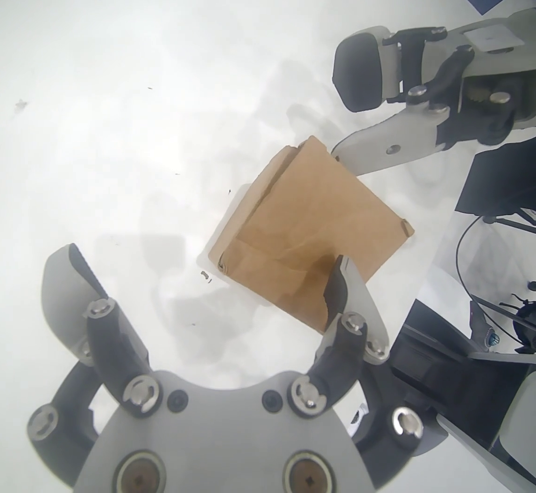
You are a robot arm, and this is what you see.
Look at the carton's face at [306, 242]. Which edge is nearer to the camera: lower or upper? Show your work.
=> Normal (right, down, forward): [0.02, 0.25, -0.97]
Result: Upper
